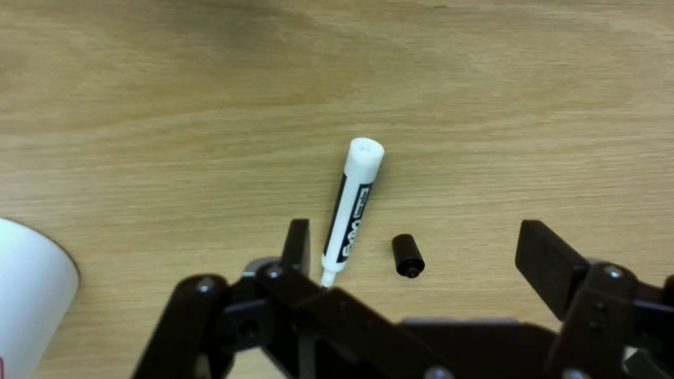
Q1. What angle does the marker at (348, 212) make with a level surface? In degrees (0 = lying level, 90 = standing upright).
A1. 1°.

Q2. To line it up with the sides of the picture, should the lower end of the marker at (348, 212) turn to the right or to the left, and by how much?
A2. Turn it to the right by 16°.

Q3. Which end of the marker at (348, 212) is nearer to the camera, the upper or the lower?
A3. The upper end.

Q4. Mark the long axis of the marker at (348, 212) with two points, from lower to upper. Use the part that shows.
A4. (326, 287) and (369, 138)

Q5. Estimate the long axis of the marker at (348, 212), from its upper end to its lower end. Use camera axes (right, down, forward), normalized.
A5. (-0.20, 0.78, 0.59)

